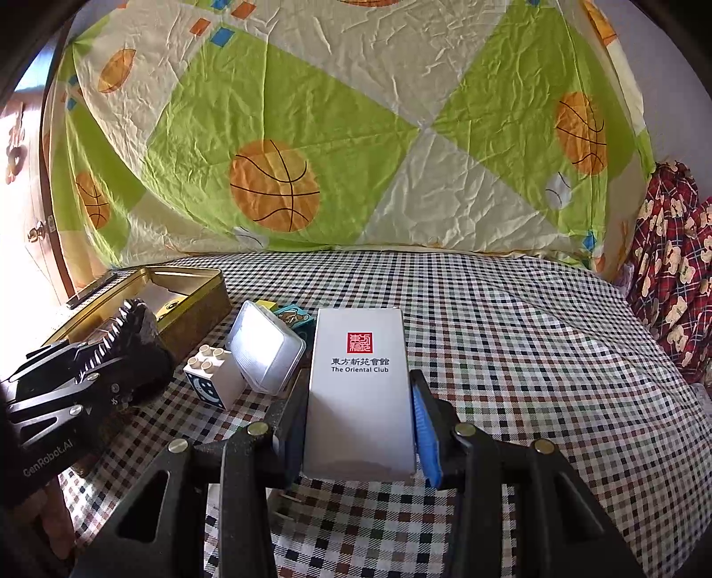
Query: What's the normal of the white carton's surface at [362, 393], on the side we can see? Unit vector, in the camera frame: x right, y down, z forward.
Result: [-0.02, -0.68, -0.74]
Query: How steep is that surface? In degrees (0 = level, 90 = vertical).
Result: 20°.
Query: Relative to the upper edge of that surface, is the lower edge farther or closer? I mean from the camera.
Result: Closer.
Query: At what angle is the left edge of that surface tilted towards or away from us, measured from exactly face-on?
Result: 0°.
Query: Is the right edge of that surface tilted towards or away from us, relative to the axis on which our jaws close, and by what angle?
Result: Towards by 1°.
